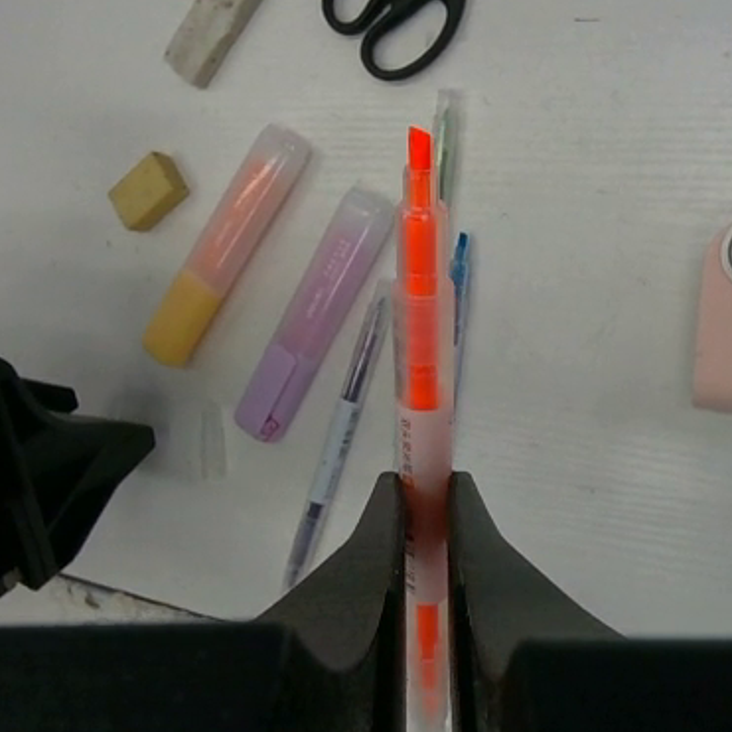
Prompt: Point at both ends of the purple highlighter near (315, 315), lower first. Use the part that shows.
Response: (251, 435) and (379, 195)

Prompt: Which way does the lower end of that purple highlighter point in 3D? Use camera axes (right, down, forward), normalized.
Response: (-0.47, 0.85, 0.23)

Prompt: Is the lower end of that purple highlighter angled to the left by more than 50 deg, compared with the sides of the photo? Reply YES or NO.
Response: NO

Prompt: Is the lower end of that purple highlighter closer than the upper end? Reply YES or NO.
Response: NO

